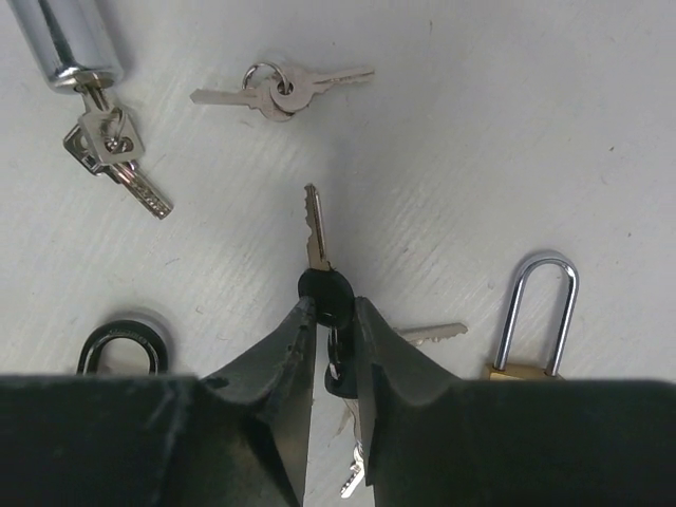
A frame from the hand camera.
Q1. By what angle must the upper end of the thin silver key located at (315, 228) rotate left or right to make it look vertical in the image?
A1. turn it right by 6°

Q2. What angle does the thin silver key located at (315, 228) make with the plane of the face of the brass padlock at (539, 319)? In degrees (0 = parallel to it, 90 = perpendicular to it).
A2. 0°

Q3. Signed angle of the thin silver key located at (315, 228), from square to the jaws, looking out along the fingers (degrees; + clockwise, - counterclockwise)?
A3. -6

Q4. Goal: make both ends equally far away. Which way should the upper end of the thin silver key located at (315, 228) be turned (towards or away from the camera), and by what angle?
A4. turn it away from the camera by 10°

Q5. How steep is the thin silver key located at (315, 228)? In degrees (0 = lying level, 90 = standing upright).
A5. 1°

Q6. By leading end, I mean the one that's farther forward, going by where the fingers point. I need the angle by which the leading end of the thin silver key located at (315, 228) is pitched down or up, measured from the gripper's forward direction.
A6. up by 54°

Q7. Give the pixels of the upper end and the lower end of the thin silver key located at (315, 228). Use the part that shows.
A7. (311, 184) and (320, 271)

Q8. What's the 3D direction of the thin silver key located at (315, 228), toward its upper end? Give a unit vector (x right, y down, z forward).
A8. [-0.08, -0.97, -0.24]

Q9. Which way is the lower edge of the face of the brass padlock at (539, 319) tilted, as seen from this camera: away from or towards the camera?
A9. away

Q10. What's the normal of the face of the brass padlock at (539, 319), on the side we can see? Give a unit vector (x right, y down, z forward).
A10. [0.02, 0.25, -0.97]

